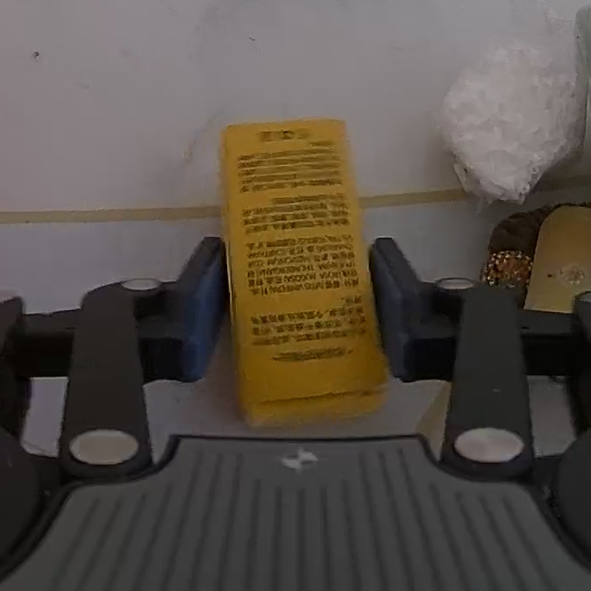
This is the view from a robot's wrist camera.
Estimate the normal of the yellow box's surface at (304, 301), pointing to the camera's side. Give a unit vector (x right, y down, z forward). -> x=0.03, y=-0.27, z=-0.96
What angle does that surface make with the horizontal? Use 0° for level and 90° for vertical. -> 5°.
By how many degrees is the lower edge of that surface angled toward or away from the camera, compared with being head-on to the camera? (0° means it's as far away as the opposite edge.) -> Toward by 15°.
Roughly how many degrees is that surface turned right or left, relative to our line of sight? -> Right by 3°.
